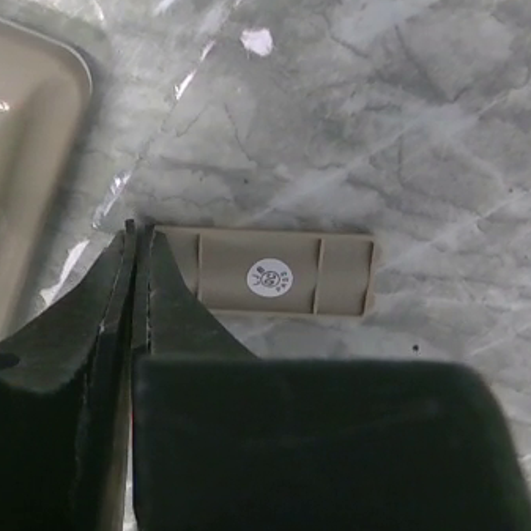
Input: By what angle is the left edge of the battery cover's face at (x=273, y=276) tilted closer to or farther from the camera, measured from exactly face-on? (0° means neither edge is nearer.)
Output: closer to the camera by 5 degrees
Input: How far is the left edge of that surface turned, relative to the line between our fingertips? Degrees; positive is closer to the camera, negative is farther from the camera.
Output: -4
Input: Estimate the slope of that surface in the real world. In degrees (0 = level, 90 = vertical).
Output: 5 degrees
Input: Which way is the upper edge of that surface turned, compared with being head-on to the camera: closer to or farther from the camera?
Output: closer to the camera
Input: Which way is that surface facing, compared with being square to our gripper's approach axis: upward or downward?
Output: upward
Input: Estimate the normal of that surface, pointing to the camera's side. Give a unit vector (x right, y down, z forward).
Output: (0.07, 0.45, -0.89)
